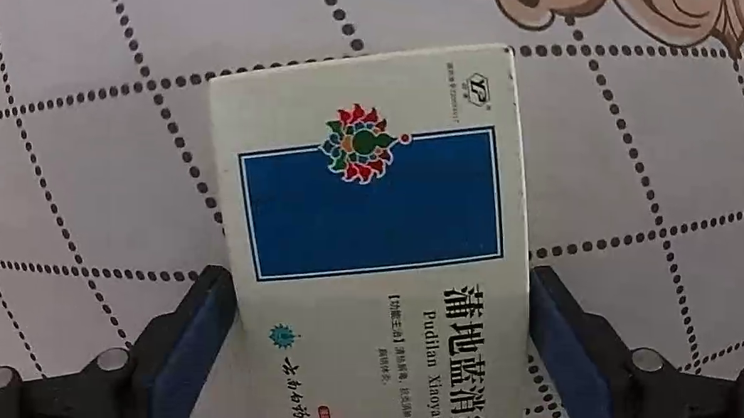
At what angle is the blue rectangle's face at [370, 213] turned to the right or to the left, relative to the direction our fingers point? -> Right by 1°.
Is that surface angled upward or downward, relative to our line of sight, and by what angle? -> Down by 15°.
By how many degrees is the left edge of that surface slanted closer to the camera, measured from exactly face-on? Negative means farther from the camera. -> 1
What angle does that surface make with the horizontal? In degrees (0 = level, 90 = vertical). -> 5°.
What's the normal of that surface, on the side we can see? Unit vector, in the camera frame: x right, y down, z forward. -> (0.03, 0.24, -0.97)
